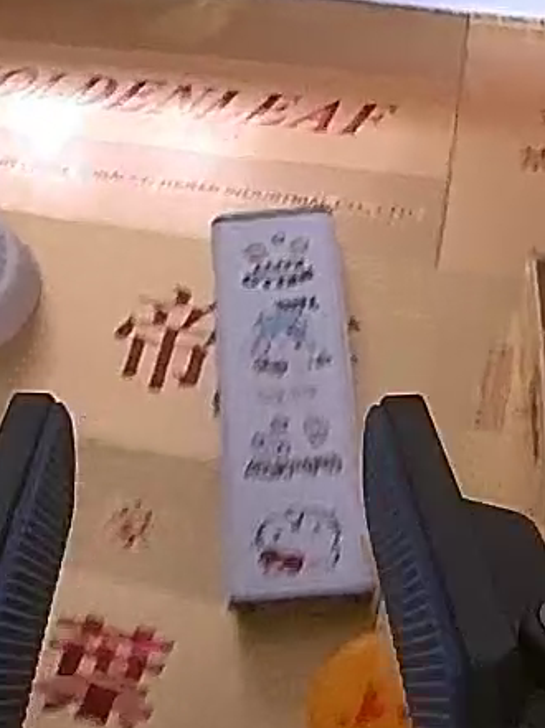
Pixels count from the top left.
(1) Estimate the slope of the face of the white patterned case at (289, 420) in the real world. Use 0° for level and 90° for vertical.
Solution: 6 deg.
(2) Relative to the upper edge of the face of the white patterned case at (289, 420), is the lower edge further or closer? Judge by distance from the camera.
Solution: Closer.
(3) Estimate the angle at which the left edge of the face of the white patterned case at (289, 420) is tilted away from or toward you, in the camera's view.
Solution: 5 deg away from me.
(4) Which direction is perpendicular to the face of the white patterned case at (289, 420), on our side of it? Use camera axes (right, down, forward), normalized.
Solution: x=-0.10, y=-0.40, z=-0.91
